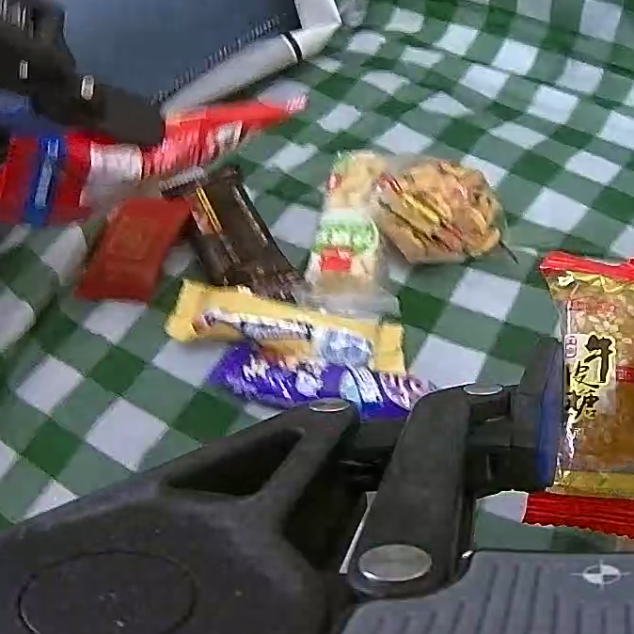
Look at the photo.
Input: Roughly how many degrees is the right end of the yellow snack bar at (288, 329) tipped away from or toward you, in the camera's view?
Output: 0 degrees.
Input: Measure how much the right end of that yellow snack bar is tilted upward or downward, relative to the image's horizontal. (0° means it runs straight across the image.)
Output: 13 degrees downward.
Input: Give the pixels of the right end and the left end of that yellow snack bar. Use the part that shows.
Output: (408, 353) and (170, 300)
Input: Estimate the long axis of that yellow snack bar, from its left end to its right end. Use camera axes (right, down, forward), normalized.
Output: x=0.98, y=0.19, z=0.03
